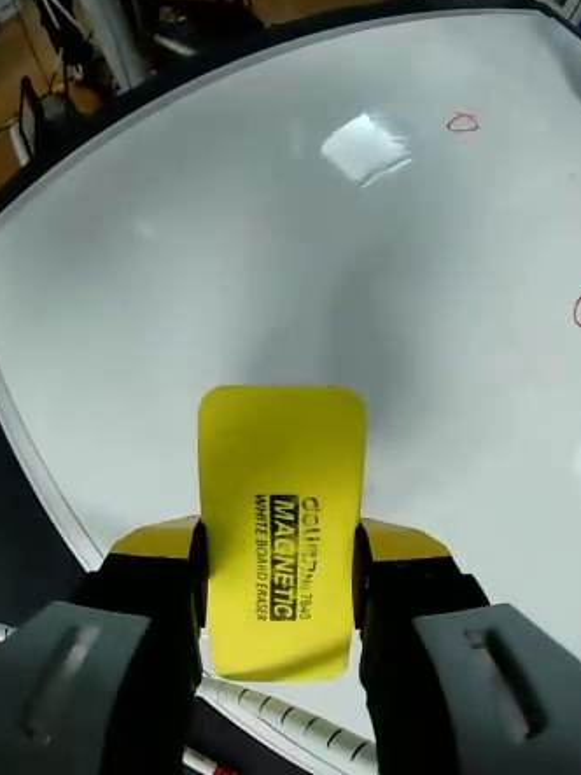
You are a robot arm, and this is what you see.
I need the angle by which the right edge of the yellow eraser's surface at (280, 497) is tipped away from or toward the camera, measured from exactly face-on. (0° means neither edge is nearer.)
away by 2 degrees
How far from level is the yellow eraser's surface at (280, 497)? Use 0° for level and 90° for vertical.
6 degrees
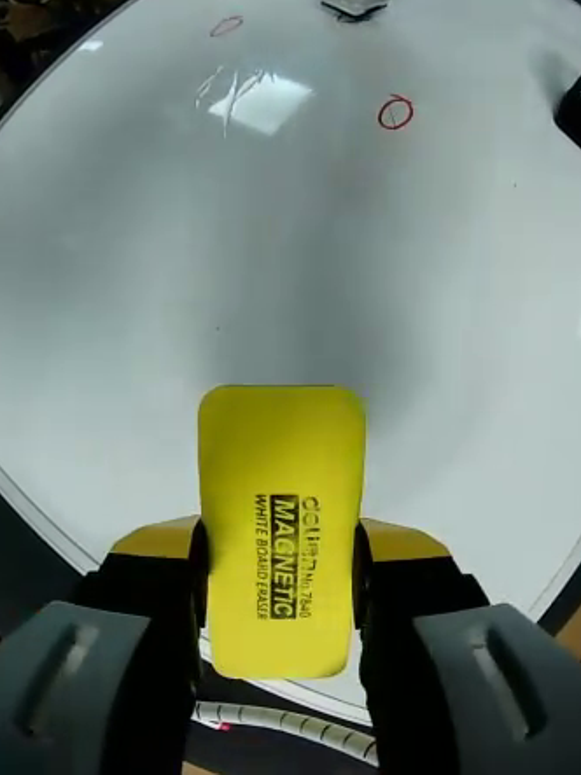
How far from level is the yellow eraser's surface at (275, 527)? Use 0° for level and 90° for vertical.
5 degrees
